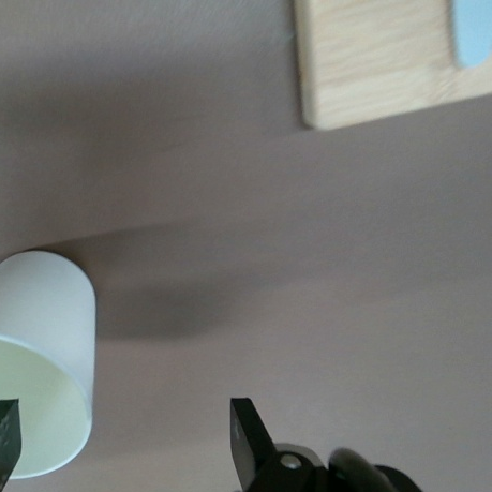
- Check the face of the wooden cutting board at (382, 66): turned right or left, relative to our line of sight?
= Right.
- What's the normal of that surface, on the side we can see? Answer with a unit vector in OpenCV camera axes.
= [0.17, 0.43, -0.89]
